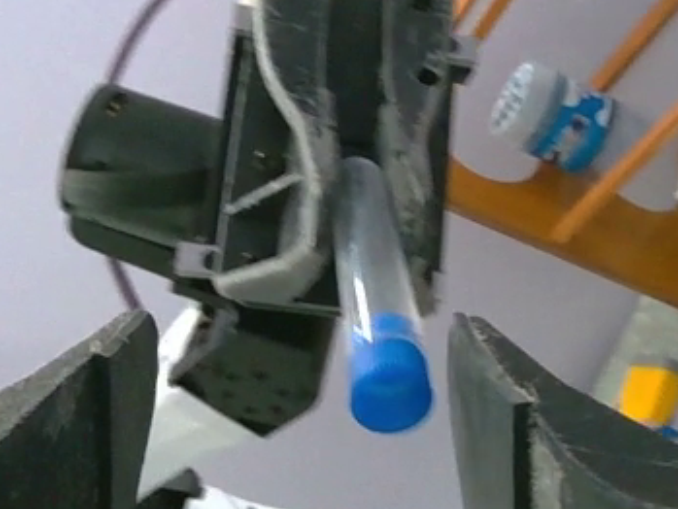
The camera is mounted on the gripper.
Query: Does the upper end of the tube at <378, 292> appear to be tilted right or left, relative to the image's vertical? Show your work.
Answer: Ends: upper <356, 157>; lower <400, 432>
Result: left
